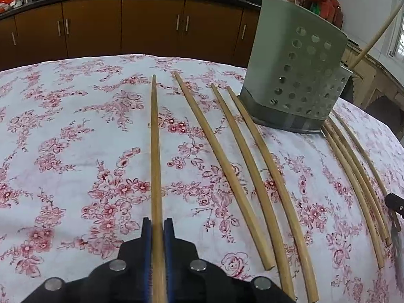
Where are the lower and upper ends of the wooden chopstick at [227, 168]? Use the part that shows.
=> [269, 269] and [173, 72]
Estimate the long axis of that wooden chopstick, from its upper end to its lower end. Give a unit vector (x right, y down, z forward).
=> [0.32, 0.71, -0.62]
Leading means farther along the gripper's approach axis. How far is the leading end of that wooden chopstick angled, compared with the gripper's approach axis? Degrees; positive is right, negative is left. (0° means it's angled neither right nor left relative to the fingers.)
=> -14
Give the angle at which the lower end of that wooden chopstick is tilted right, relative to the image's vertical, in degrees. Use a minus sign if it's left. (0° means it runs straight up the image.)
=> 26
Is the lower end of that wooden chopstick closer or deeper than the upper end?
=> Closer
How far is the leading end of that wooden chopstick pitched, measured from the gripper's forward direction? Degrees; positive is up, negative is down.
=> 37
